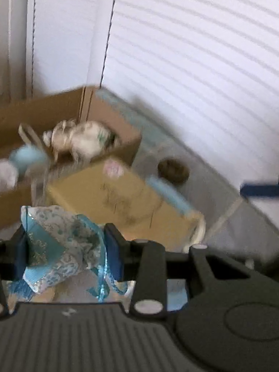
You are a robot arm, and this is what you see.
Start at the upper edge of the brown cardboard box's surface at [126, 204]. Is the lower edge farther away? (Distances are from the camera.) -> no
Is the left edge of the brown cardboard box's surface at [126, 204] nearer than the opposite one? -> yes
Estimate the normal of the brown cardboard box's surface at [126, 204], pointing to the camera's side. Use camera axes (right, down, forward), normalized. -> x=0.29, y=-0.67, z=-0.69
